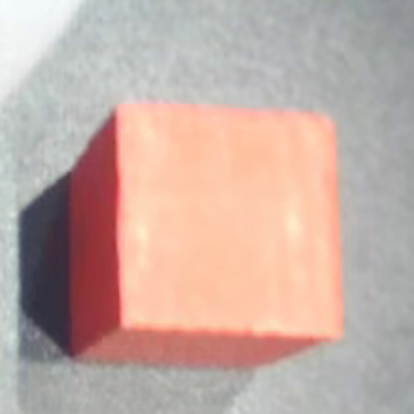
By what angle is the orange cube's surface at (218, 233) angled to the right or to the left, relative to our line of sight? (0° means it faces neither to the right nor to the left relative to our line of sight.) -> right by 16°
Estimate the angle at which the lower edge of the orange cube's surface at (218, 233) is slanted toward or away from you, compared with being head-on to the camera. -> toward by 17°
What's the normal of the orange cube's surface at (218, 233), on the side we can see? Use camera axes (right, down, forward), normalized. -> [0.25, -0.30, -0.92]
